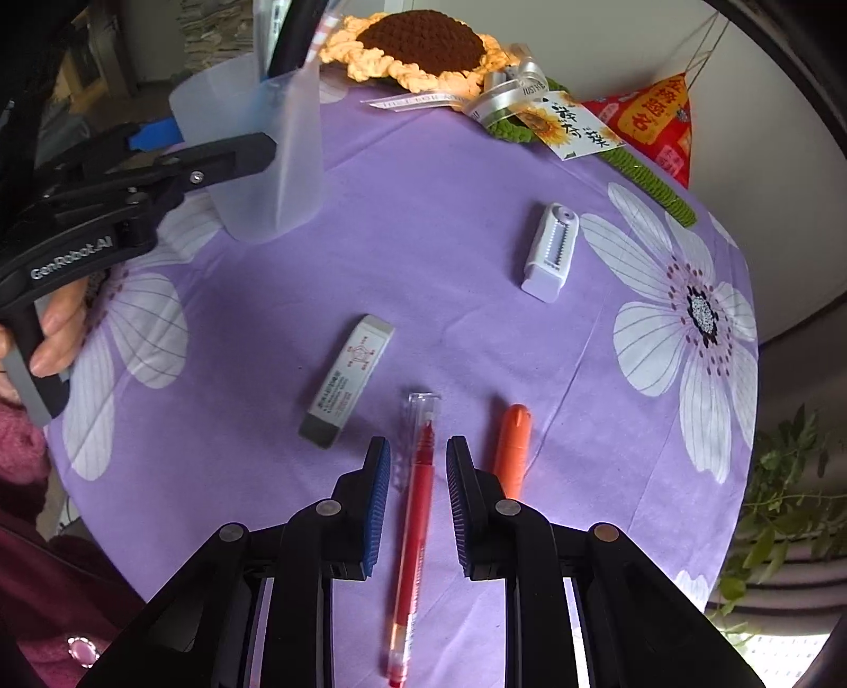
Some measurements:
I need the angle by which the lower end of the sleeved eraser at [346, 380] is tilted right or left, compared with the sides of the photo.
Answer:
left by 29 degrees
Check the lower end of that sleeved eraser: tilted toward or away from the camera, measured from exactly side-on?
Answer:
toward
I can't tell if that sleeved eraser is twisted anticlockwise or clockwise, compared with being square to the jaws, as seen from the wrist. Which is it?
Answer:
clockwise
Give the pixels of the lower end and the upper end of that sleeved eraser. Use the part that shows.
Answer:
[312, 443] and [381, 318]
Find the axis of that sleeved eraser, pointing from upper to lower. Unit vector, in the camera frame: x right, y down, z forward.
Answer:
(-0.41, 0.82, -0.40)
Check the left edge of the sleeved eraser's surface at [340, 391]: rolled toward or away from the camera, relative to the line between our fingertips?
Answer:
toward
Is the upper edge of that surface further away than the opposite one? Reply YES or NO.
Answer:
YES
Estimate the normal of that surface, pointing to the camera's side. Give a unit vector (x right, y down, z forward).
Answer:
(0.17, -0.36, -0.91)
